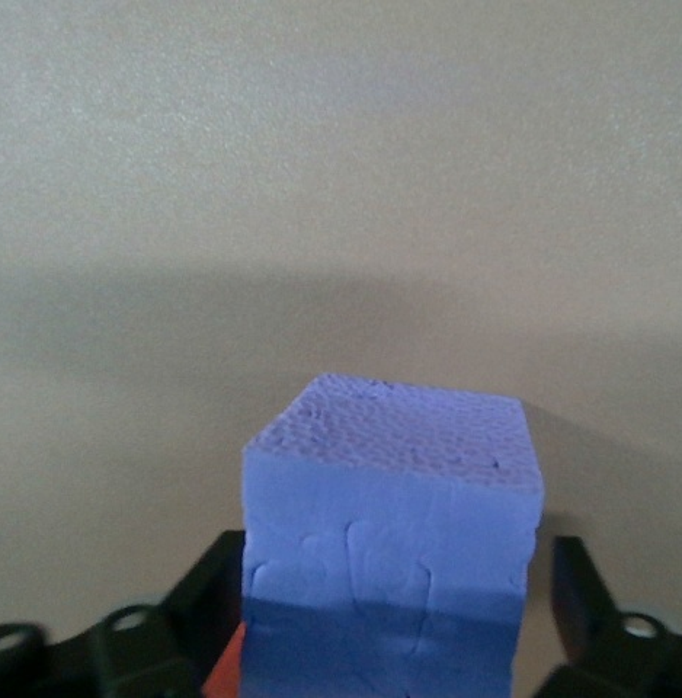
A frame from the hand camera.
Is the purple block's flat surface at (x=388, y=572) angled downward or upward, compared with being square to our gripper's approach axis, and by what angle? down by 7°
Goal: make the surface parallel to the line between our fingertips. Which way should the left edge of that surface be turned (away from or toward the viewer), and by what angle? turn it toward the viewer by 2°
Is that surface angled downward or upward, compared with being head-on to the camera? down
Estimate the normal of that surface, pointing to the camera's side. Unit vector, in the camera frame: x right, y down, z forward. x=-0.20, y=0.20, z=-0.96
